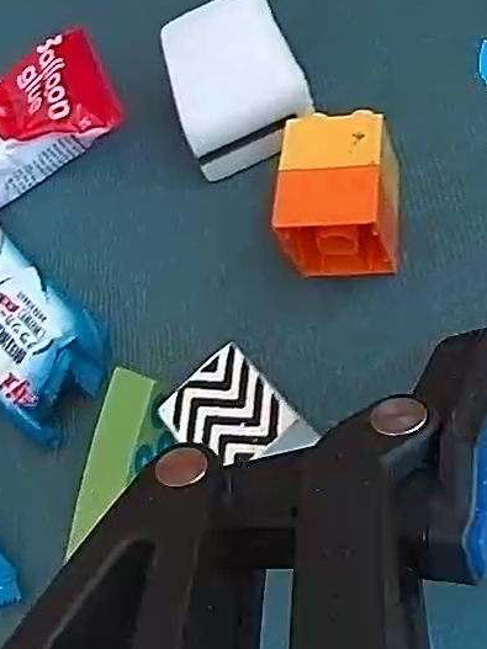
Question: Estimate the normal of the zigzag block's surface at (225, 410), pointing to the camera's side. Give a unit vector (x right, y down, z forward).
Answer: [-0.35, -0.38, -0.86]

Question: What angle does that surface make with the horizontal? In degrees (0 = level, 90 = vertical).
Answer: 1°

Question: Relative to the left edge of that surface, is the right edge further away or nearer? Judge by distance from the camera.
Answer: nearer

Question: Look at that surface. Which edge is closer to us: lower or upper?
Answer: lower

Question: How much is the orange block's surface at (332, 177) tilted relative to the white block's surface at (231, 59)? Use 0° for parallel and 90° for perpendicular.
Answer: 1°

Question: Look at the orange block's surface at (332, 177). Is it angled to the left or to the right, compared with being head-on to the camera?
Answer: left

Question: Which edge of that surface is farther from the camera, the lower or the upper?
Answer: upper

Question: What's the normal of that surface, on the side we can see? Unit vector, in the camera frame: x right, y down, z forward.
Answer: [-0.36, -0.36, -0.86]

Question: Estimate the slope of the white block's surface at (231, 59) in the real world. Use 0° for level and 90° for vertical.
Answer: 2°

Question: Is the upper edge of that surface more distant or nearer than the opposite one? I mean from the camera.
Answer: more distant

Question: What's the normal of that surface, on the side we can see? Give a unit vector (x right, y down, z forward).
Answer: [-0.35, -0.37, -0.86]

